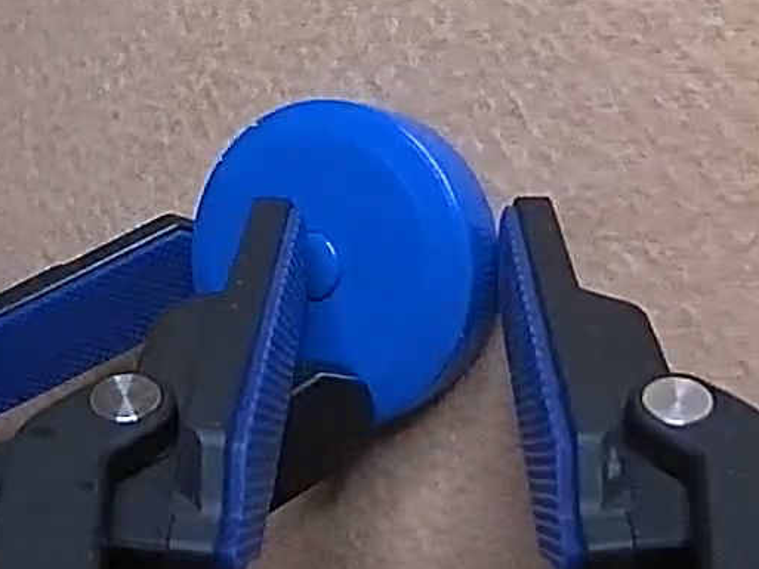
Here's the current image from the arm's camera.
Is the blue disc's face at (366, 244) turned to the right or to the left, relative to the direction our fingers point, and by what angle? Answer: 29 degrees to the left
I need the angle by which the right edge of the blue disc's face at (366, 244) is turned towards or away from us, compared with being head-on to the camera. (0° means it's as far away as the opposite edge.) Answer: 28 degrees towards us
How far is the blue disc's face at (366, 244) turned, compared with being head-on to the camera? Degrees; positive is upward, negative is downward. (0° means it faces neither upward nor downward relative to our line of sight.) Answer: -2
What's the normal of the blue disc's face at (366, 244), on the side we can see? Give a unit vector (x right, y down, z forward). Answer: x=-0.45, y=0.08, z=-0.89
